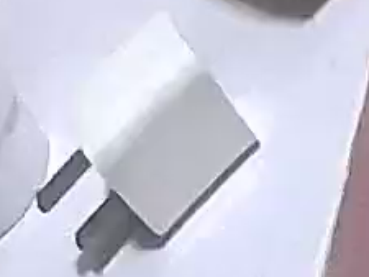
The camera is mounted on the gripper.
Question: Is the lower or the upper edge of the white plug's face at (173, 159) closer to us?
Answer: upper

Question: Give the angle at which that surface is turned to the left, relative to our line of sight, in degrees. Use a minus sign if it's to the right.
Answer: -24

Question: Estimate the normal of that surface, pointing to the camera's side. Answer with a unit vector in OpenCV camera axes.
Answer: (0.37, 0.48, -0.80)

